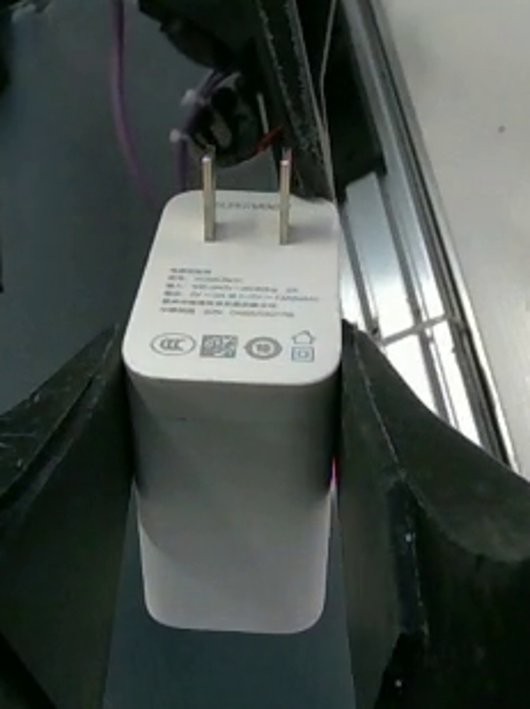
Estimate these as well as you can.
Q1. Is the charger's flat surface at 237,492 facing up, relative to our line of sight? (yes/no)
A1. No

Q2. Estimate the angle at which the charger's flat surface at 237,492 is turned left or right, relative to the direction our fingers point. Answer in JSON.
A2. {"direction": "left", "degrees": 4}

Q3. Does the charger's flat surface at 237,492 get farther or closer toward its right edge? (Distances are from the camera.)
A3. Closer

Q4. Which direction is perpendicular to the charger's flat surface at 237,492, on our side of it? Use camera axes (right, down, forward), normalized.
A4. [-0.08, 0.66, -0.75]

